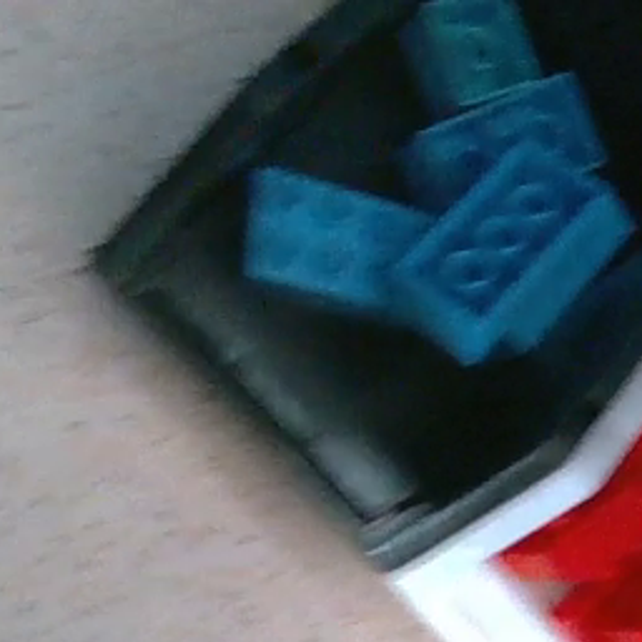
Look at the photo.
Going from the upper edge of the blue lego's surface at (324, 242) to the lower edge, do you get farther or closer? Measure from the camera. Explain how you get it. Normal (right, down, forward): x=0.30, y=-0.24, z=-0.92
Result: Closer.
